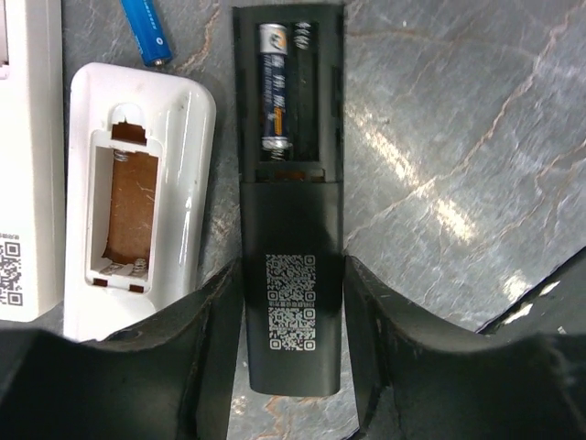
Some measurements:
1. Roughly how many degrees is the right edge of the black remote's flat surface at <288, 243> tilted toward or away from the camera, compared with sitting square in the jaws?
3 degrees toward the camera
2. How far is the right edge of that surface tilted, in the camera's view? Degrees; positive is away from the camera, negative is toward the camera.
-4
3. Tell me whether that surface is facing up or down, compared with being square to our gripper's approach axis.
up
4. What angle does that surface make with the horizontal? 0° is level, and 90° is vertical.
6 degrees
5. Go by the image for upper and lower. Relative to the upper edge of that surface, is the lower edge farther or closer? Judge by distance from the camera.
farther
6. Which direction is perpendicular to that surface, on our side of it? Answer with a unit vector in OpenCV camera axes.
(-0.06, 0.13, -0.99)
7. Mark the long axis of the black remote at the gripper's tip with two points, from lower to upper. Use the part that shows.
<292, 397> and <289, 3>
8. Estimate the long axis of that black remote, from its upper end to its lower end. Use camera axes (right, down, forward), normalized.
(0.01, 0.99, 0.13)
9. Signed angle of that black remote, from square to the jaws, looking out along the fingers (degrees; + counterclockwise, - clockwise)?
0
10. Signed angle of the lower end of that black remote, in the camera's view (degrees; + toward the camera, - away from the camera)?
-7
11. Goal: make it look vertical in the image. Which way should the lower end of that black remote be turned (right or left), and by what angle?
0 degrees
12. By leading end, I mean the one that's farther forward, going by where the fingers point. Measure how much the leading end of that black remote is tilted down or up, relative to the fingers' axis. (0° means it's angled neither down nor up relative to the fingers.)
48 degrees up
